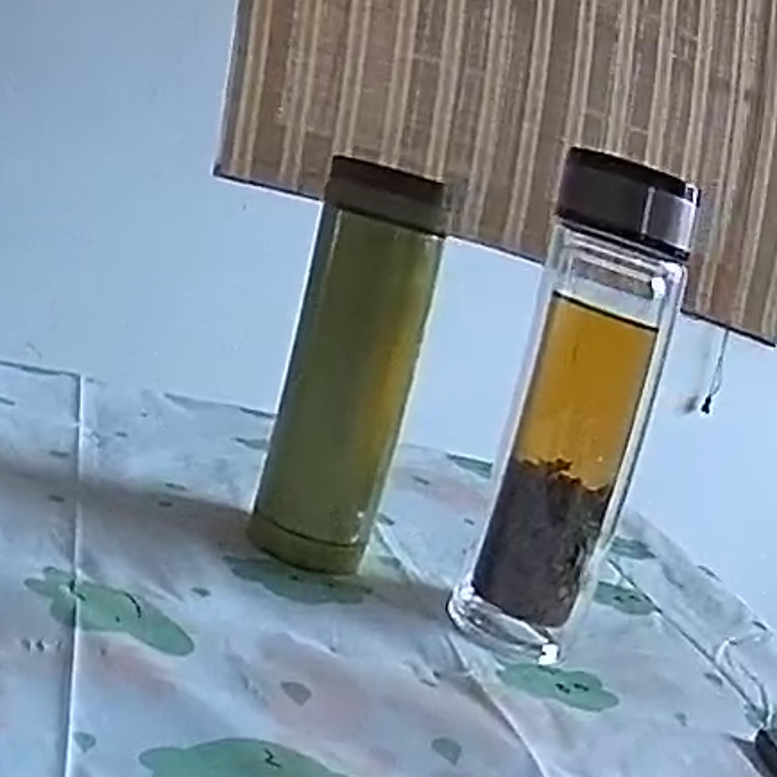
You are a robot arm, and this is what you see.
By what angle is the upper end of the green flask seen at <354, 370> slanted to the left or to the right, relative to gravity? 2° right.
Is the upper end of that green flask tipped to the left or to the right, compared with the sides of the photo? Right.
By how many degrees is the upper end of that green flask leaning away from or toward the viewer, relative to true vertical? 2° away.
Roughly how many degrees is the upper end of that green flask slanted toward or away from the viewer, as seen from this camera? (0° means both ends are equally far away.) 8° toward.
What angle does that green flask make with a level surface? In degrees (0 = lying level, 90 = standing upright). 88°.
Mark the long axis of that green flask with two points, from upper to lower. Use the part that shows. <403, 170> and <295, 568>
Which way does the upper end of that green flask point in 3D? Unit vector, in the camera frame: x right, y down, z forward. x=0.30, y=-0.95, z=-0.14
